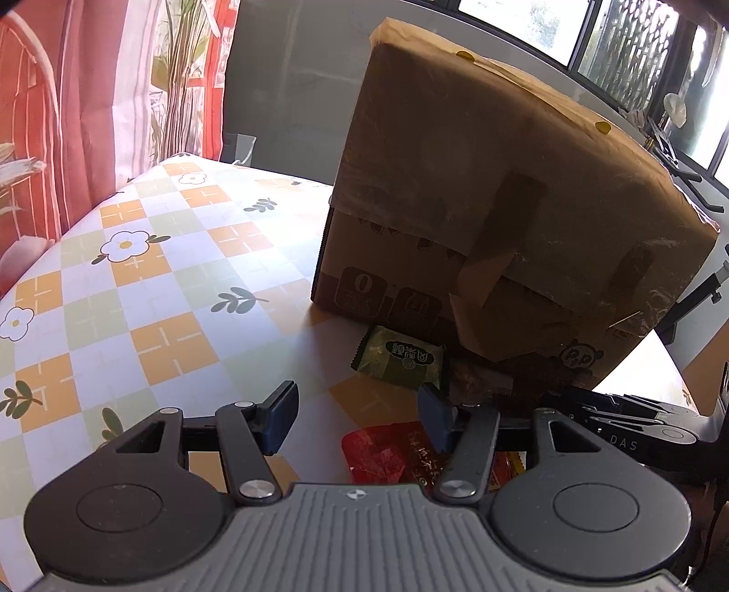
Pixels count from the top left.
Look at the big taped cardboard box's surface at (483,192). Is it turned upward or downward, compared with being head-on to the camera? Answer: Down.
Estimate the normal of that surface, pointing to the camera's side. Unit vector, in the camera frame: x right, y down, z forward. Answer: [-0.25, 0.60, -0.76]
